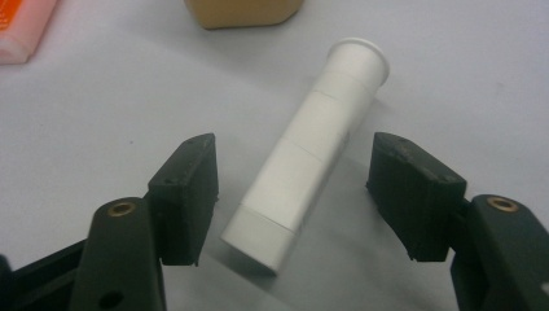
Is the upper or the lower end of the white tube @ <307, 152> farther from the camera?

the upper end

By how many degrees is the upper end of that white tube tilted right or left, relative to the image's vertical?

right by 31 degrees

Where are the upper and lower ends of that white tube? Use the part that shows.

<372, 44> and <245, 254>

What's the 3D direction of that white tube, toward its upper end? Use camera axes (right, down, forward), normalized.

(0.51, -0.78, 0.36)

